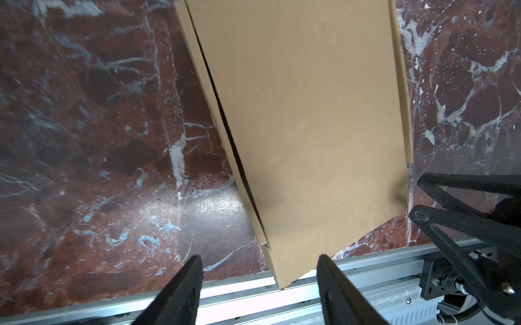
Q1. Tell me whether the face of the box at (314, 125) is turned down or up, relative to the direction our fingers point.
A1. up

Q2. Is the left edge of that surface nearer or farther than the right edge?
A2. nearer

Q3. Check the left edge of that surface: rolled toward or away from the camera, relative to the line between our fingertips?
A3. toward

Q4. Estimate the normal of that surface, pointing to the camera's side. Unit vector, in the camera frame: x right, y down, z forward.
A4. [0.32, 0.17, -0.93]

